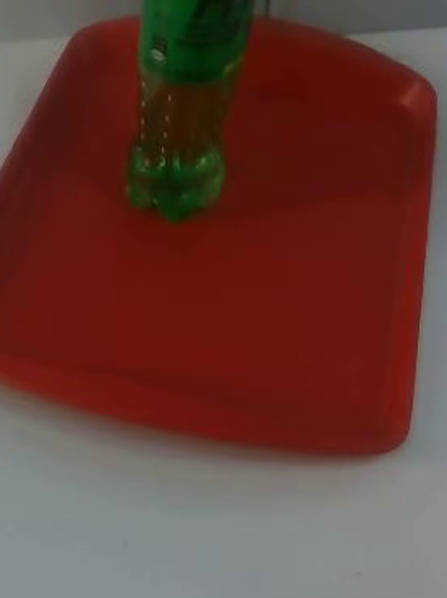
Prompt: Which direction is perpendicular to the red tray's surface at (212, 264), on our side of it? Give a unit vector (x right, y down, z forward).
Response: (0.15, -0.71, -0.68)

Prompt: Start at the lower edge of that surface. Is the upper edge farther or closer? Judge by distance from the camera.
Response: farther

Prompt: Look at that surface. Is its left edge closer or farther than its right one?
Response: closer

